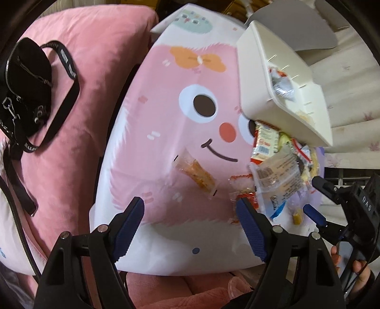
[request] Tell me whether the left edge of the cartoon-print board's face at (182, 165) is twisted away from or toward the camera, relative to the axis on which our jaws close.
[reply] toward
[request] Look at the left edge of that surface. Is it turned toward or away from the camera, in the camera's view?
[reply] toward
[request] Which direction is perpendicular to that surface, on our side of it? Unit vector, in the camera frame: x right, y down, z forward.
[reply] [0.33, -0.10, -0.94]
